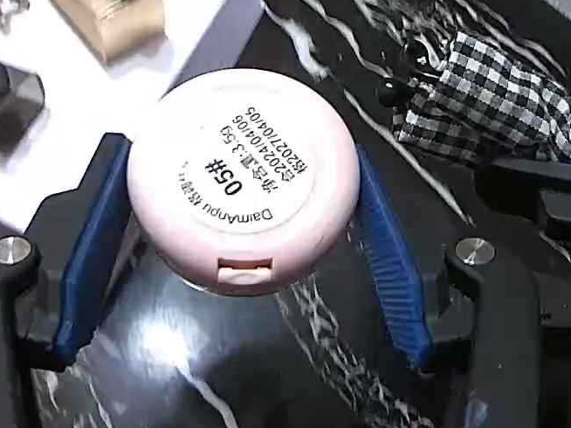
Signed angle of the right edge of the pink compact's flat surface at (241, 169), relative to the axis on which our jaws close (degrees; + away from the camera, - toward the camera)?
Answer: 2
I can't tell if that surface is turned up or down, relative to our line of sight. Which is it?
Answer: up
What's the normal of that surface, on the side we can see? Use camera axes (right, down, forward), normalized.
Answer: (0.12, -0.34, -0.93)
